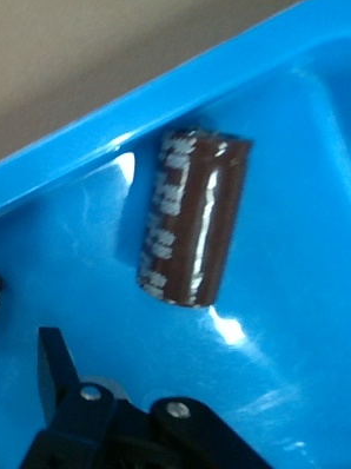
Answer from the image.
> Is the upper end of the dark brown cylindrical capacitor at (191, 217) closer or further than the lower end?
closer
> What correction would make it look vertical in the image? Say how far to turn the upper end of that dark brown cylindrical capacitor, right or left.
turn it left by 10°
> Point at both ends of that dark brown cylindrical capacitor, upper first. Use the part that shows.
(207, 130) and (175, 304)
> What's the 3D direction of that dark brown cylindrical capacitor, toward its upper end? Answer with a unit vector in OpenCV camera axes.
[0.17, -0.94, -0.28]
